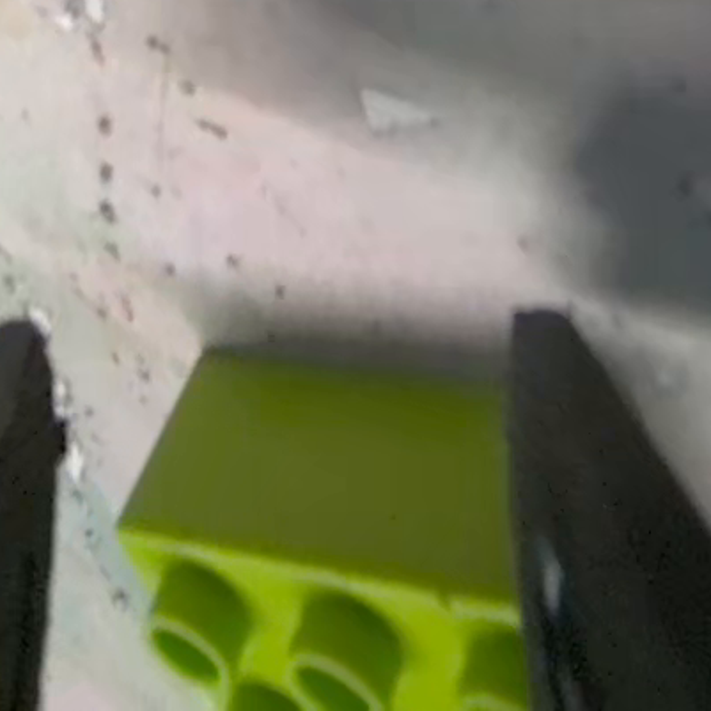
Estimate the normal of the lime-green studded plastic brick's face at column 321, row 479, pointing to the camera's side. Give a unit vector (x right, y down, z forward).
x=-0.23, y=-0.73, z=-0.64
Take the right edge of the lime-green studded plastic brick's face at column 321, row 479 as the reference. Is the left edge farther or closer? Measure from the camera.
farther
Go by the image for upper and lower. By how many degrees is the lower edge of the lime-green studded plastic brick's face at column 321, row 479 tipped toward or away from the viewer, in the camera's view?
45 degrees toward
